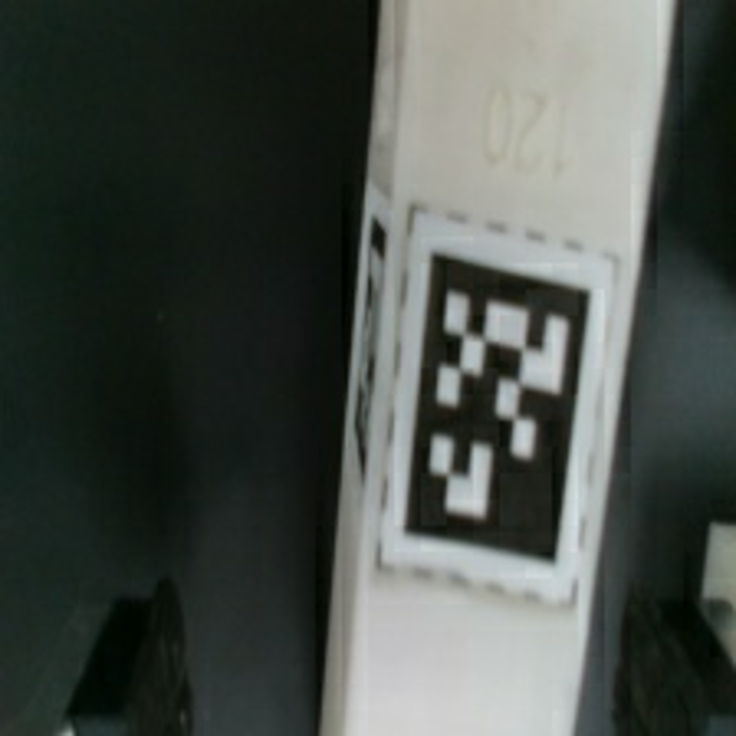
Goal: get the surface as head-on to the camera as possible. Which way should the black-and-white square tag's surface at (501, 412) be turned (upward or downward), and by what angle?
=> Turn it upward by 17 deg
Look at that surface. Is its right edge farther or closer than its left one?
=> Farther
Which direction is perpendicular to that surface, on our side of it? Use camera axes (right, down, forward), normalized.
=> x=0.08, y=0.23, z=-0.97
